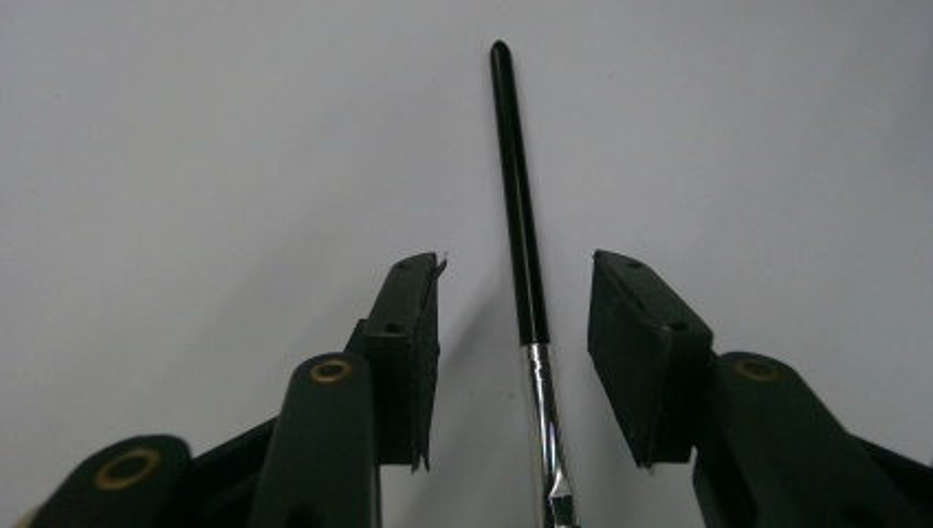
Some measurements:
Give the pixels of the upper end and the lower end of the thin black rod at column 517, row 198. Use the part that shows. column 498, row 42 and column 535, row 343
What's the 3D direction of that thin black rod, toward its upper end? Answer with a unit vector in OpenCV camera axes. [-0.07, -0.92, 0.38]
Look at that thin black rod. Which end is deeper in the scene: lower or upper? upper
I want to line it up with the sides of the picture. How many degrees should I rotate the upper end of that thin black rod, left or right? turn it right by 7 degrees
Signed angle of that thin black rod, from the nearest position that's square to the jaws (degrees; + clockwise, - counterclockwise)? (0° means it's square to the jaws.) -5
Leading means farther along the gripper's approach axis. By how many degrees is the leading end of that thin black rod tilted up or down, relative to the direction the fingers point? up by 50 degrees
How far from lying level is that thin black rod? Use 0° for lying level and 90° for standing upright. 0 degrees
